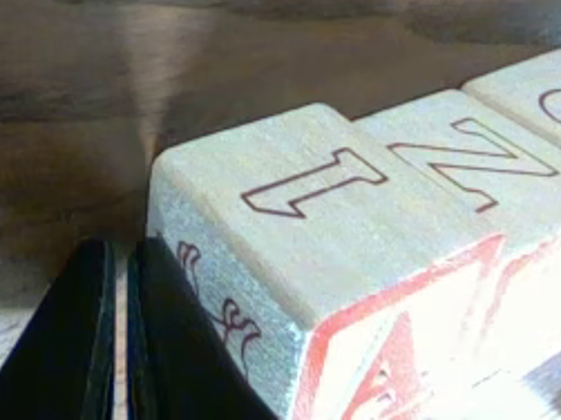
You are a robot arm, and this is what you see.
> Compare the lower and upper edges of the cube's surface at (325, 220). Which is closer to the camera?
The lower edge
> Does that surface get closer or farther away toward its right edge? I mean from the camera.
Farther away
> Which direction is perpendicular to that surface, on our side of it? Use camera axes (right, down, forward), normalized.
x=0.18, y=-0.73, z=-0.66
